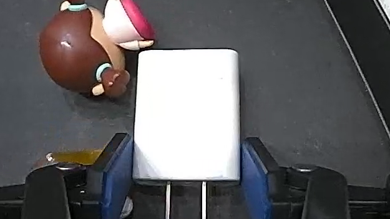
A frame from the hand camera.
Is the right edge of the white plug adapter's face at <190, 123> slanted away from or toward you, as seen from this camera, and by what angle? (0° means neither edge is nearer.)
5° toward.
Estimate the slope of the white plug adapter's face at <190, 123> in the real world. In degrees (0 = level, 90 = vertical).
4°.
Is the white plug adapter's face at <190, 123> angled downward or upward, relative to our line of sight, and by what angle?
17° up.
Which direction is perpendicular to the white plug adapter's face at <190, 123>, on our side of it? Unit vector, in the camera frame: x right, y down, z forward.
[-0.07, -0.33, -0.94]
